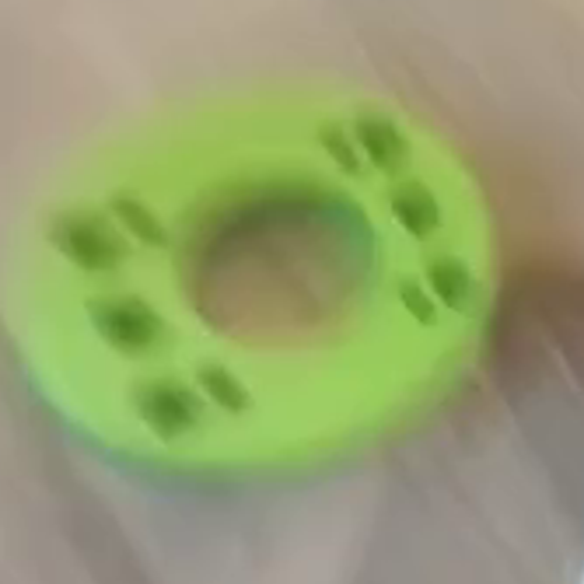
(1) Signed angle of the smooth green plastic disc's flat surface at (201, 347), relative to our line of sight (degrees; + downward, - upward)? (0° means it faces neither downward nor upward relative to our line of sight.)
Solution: -12
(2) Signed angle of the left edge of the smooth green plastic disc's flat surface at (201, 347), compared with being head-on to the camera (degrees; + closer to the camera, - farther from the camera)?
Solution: 9
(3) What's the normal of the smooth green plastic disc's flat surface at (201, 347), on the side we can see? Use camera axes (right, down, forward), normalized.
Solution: (0.20, -0.24, -0.95)
